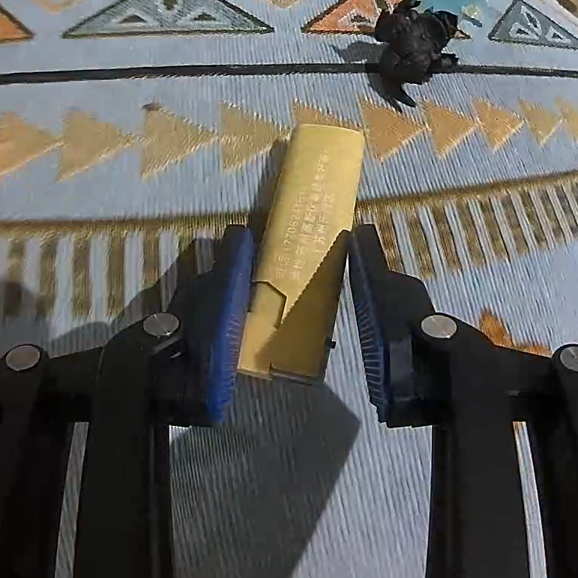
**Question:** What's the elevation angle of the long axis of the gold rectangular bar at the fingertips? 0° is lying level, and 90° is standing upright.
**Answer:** 3°

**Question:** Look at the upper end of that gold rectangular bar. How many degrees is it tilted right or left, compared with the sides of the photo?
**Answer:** 8° right

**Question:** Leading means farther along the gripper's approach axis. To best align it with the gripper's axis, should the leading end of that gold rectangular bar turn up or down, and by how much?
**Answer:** turn it 40° down

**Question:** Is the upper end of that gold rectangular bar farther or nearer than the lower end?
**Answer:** farther

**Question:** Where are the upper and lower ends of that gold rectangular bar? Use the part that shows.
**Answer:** (321,123) and (283,382)

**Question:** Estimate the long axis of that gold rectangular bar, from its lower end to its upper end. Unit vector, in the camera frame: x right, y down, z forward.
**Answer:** (0.15, -0.96, 0.24)

